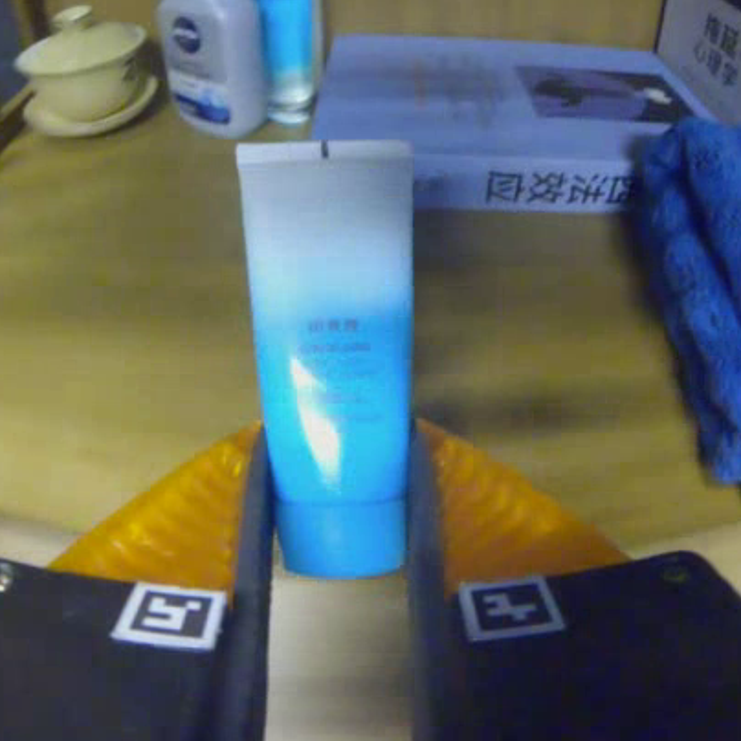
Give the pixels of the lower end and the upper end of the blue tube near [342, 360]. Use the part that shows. [341, 578] and [343, 140]
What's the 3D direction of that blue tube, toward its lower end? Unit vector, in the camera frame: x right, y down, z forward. x=-0.01, y=0.96, z=0.27
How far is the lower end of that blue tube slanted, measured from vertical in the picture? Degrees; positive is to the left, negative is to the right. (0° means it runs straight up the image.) 0
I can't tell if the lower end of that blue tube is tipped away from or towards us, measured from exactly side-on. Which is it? Away
